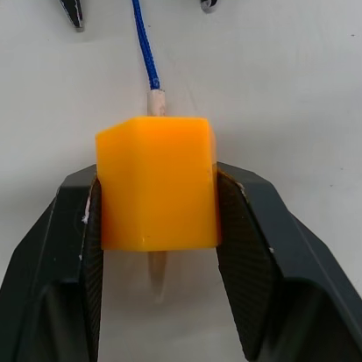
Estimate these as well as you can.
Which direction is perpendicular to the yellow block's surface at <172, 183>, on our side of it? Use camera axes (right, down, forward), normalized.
(0.37, -0.09, -0.92)
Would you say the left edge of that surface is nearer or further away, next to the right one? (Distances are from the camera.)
nearer
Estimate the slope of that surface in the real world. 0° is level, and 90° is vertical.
11°
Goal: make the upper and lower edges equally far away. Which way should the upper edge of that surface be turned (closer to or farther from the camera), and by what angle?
turn it closer to the camera by 5°
